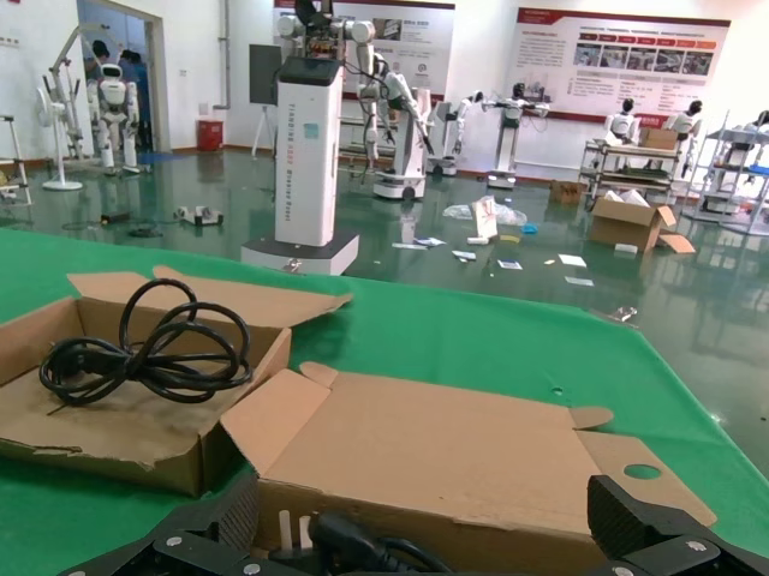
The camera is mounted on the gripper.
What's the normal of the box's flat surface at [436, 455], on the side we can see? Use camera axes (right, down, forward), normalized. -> (0.11, -0.98, -0.14)
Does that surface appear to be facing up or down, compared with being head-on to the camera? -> up
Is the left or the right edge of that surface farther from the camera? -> the right edge
